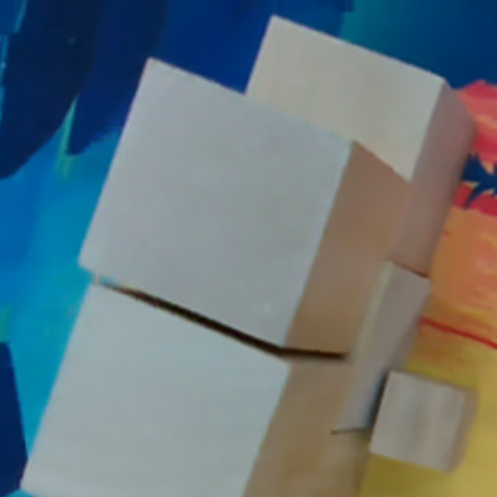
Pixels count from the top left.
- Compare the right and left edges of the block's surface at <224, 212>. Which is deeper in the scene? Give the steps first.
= Normal (right, down, forward): [-0.35, -0.10, -0.93]
Result: left
